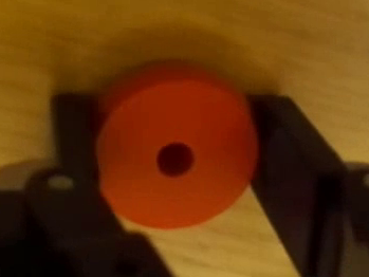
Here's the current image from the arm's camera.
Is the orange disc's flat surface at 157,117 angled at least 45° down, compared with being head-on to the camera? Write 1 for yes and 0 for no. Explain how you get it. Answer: Normal (right, down, forward): [0.25, 0.42, -0.87]
Result: 0
